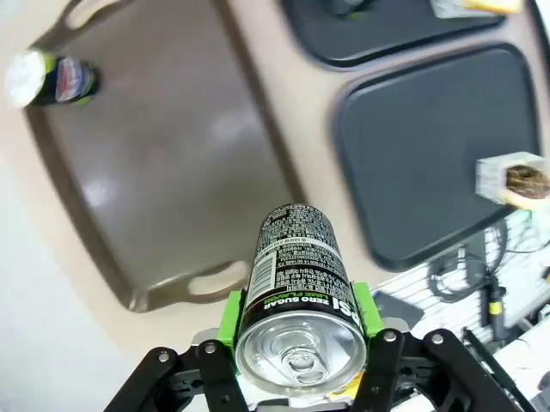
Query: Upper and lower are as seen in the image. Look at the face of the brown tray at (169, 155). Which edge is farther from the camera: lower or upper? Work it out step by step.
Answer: Normal (right, down, forward): x=0.06, y=0.33, z=-0.94
Result: the lower edge
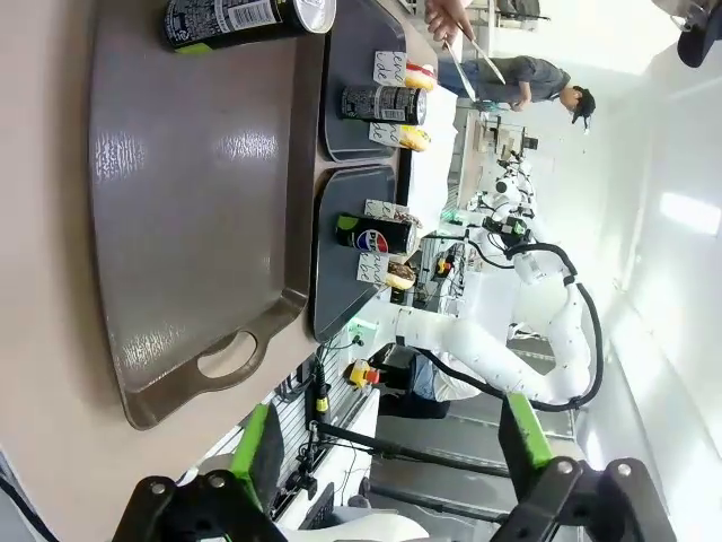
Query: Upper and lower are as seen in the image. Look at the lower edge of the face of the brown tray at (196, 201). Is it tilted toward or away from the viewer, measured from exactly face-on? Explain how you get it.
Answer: Normal (right, down, forward): x=0.93, y=0.19, z=-0.32
Result: away from the viewer
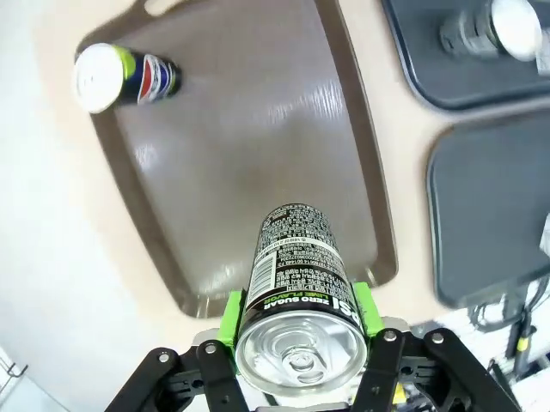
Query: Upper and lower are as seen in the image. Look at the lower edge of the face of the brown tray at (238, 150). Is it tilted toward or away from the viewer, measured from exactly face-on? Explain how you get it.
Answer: Normal (right, down, forward): x=-0.08, y=0.38, z=-0.92
Result: away from the viewer
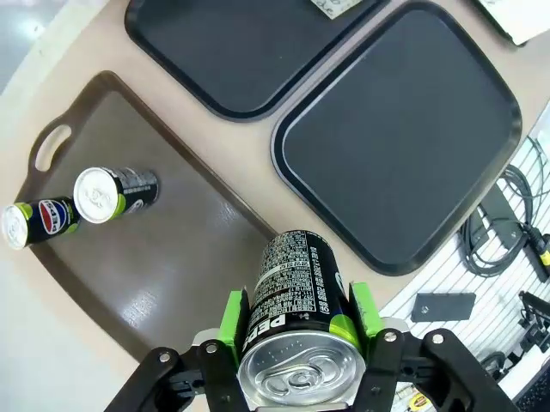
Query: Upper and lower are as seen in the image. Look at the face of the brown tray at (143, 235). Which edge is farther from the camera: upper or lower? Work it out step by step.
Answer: Normal (right, down, forward): x=0.01, y=0.15, z=-0.99
Result: the lower edge
